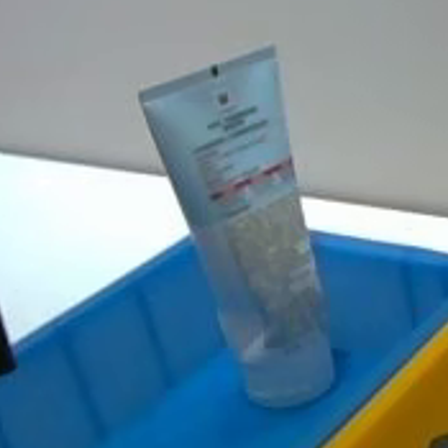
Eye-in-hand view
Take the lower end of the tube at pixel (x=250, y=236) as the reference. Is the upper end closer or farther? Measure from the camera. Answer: closer
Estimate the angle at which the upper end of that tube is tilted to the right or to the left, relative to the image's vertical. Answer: 16 deg to the left
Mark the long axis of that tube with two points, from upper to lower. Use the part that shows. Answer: (x=201, y=58) and (x=297, y=404)
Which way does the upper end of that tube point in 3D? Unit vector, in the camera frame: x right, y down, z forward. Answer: [-0.22, -0.85, -0.48]
